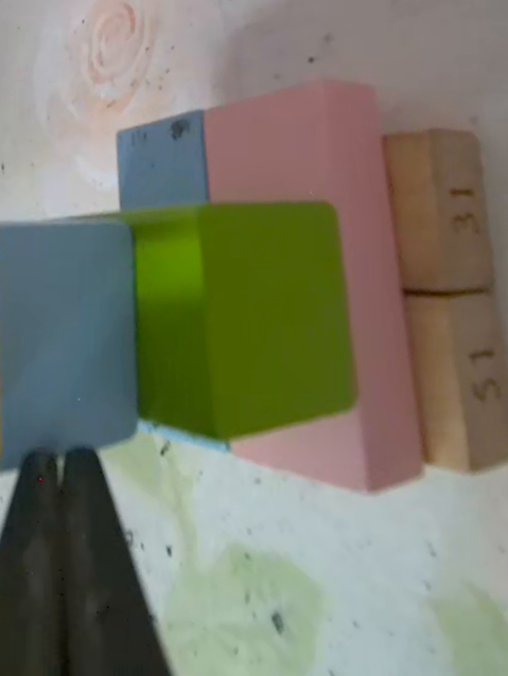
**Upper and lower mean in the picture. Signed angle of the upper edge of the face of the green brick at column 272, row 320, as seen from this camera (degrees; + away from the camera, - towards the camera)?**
-2

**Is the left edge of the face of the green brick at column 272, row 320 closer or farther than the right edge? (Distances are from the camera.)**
closer

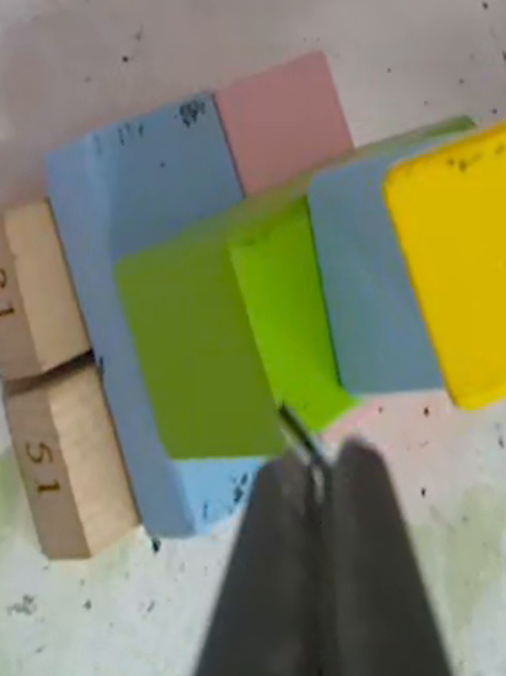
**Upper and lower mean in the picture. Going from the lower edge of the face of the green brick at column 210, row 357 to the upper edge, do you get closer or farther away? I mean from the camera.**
closer

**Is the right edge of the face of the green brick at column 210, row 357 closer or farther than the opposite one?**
closer

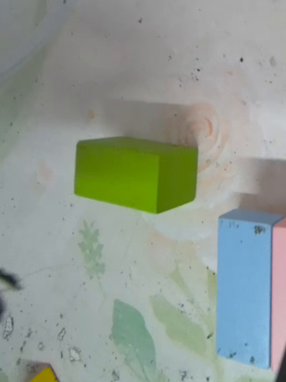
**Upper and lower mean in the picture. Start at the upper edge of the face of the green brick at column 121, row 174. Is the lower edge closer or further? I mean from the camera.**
further

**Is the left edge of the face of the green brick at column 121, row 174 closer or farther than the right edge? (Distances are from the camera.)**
farther

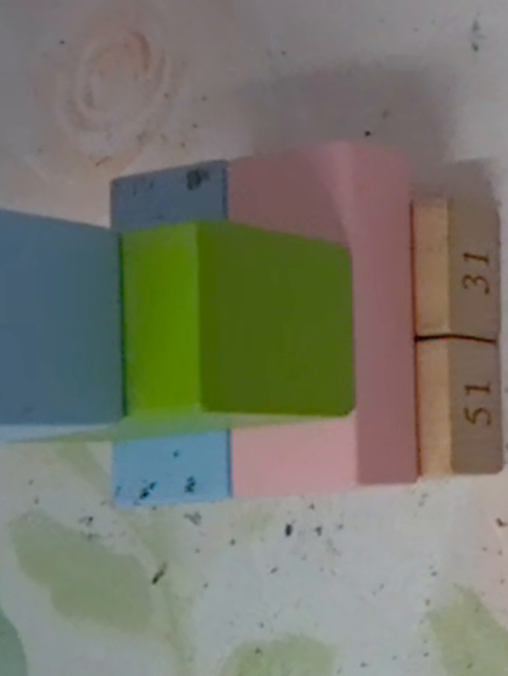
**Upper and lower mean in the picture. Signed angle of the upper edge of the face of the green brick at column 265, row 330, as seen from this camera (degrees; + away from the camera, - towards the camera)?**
7

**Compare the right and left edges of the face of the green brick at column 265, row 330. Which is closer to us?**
left

